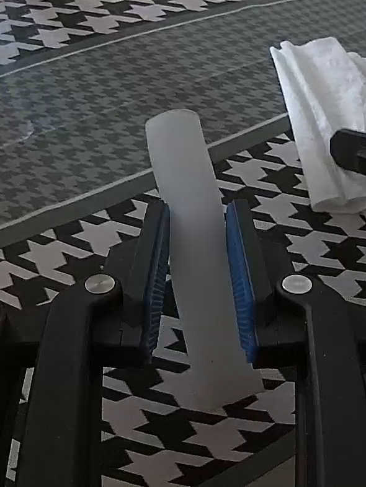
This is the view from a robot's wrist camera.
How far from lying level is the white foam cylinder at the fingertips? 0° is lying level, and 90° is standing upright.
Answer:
10°.
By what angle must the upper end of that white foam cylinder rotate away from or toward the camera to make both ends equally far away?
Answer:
Turn it toward the camera by 14°.
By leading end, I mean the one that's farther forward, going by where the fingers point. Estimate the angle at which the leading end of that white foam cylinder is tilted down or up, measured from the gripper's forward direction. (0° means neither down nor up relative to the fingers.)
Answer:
Up by 41°.
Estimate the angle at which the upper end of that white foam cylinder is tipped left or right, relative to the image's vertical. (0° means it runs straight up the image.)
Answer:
Left by 10°.
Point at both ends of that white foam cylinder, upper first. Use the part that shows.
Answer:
(x=174, y=110) and (x=225, y=407)
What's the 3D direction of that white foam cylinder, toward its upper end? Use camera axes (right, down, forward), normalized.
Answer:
x=-0.14, y=-0.96, z=0.25
